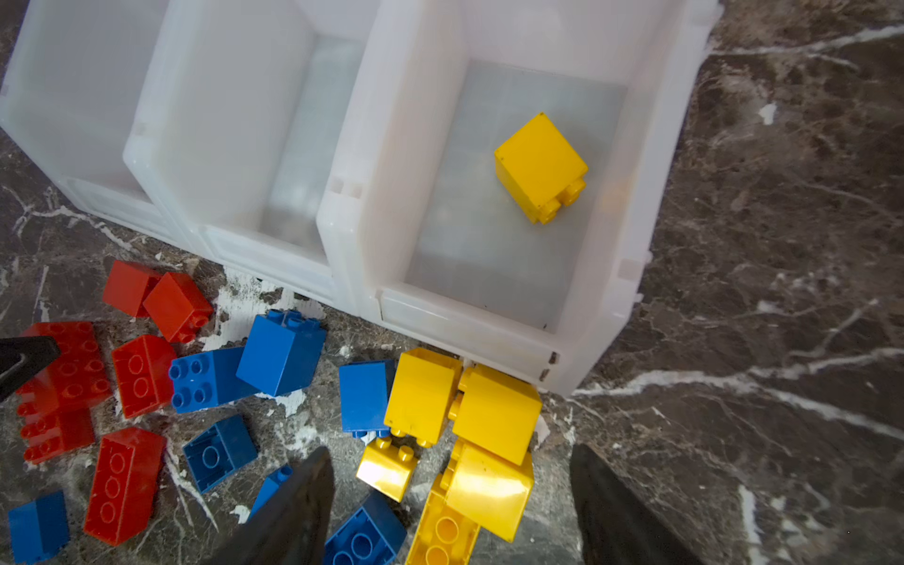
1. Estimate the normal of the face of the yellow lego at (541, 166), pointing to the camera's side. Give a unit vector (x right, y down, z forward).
x=-0.19, y=-0.07, z=-0.98
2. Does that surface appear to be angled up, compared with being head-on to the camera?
Yes.
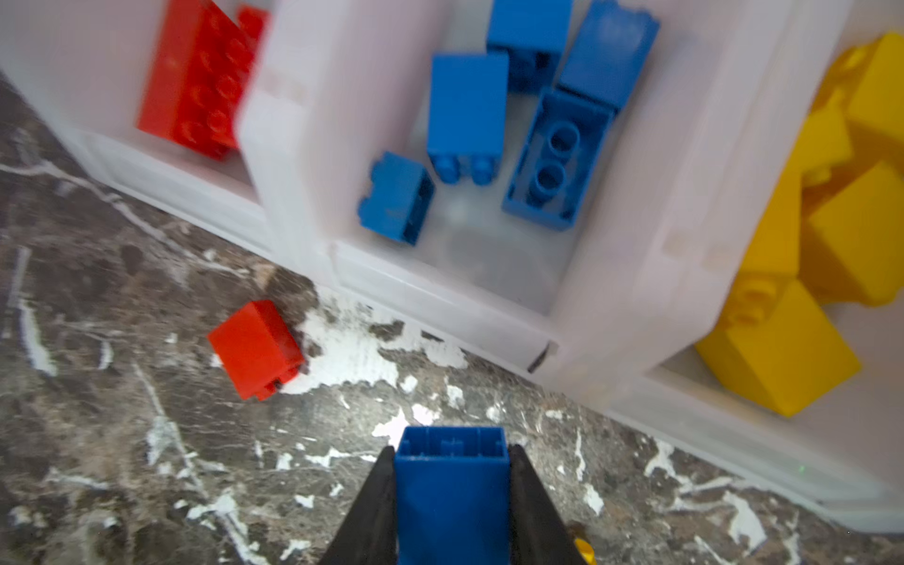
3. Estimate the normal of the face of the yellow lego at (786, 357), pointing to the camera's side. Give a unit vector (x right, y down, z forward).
x=-0.09, y=0.02, z=-1.00
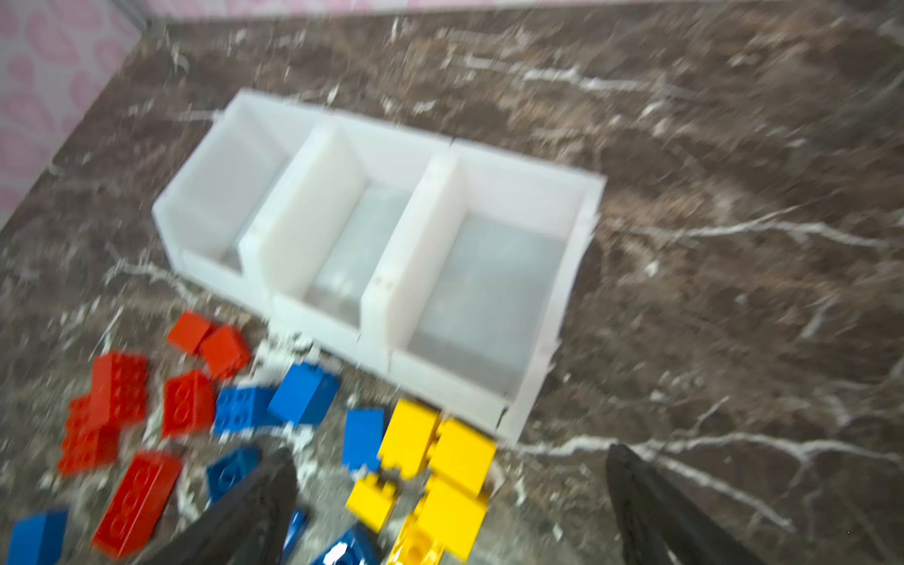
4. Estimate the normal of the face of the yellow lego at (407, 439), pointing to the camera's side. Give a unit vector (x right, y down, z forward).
x=-0.15, y=-0.36, z=-0.92
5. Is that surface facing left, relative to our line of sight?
Yes.
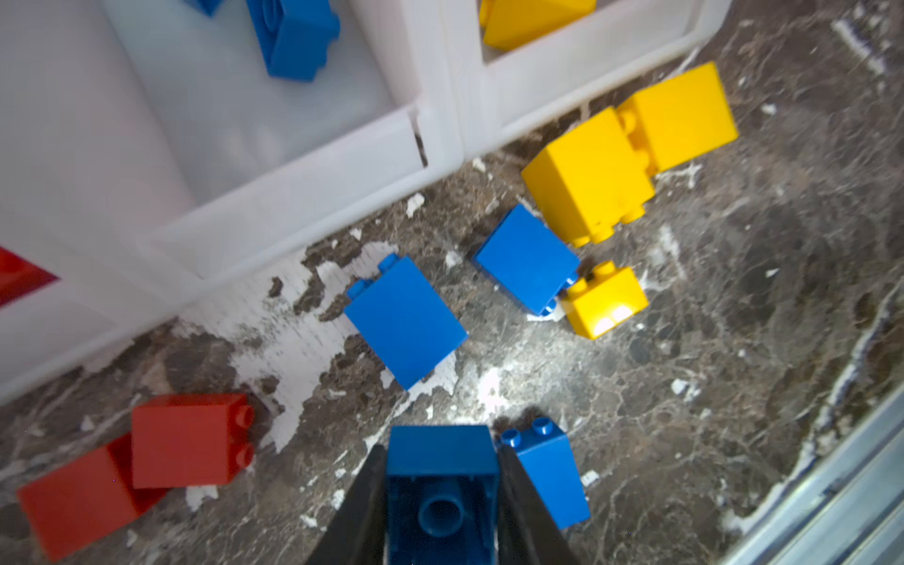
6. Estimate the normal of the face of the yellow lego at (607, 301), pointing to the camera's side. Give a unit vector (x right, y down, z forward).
x=0.09, y=-0.02, z=-1.00
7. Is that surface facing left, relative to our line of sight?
No.
